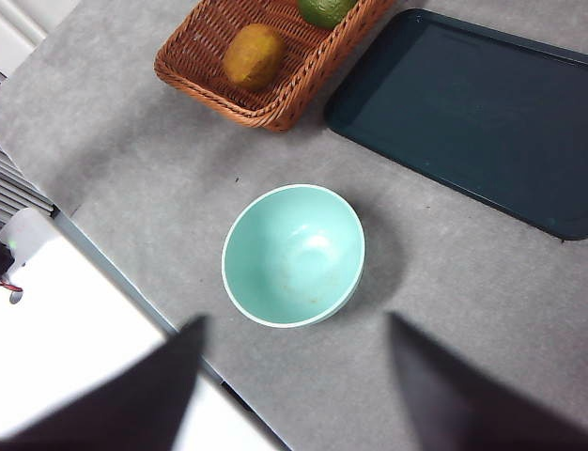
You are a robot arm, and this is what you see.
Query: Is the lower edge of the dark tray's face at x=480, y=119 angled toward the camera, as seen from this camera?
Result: Yes
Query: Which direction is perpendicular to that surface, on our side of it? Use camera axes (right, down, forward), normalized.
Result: [-0.33, -0.38, -0.86]
